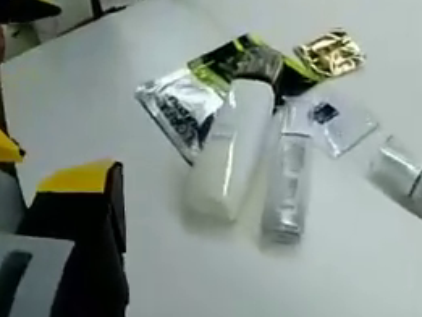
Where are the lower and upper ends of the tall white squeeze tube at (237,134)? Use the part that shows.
(207,216) and (268,52)
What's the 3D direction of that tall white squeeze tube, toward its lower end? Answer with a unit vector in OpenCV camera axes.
(-0.34, 0.81, -0.47)
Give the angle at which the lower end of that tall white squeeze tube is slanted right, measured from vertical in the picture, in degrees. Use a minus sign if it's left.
-21
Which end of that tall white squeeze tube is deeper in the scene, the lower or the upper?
the upper end
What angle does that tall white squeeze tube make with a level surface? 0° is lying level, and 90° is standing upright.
2 deg
